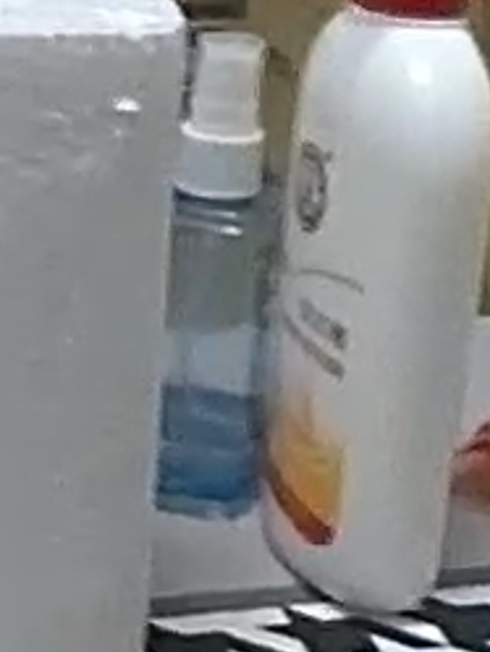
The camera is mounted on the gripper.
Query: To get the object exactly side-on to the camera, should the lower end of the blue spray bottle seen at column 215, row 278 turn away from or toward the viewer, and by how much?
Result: turn it toward the viewer by 15°
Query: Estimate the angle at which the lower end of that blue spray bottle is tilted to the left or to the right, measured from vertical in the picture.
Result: left by 3°
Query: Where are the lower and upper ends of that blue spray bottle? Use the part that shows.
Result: column 203, row 526 and column 231, row 31
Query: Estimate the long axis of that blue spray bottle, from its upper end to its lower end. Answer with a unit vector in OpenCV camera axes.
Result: x=-0.05, y=0.96, z=0.28
